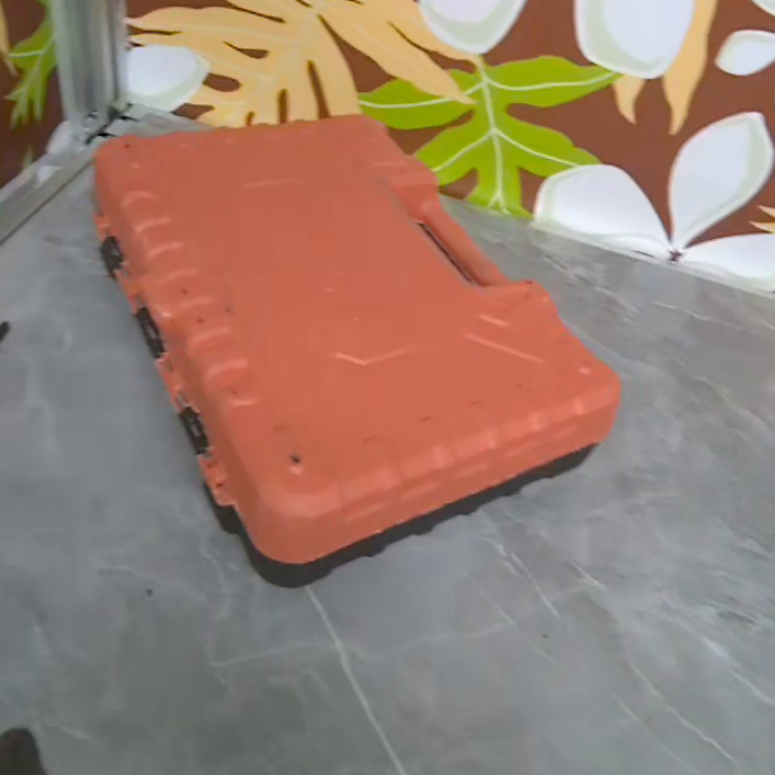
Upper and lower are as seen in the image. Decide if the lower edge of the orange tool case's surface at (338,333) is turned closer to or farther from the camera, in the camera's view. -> closer to the camera
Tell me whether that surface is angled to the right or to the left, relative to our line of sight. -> to the right
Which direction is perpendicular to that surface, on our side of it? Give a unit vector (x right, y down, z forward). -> [0.17, -0.69, -0.70]
